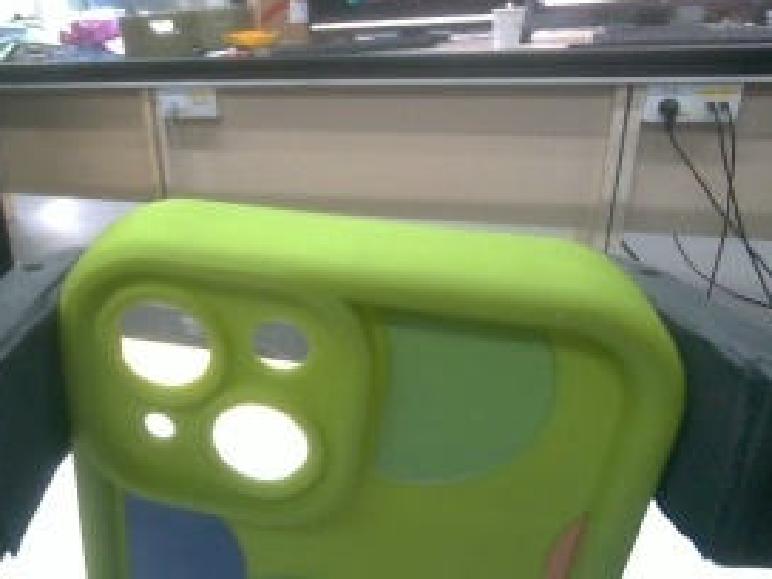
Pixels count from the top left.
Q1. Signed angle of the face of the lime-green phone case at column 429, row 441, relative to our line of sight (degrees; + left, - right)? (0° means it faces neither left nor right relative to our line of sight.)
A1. -6

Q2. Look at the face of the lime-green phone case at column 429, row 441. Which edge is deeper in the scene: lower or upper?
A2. lower

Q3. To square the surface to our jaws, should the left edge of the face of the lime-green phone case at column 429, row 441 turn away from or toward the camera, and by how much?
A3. turn it toward the camera by 8 deg

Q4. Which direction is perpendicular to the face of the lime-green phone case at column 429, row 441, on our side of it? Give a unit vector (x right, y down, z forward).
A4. [0.04, 0.37, -0.93]

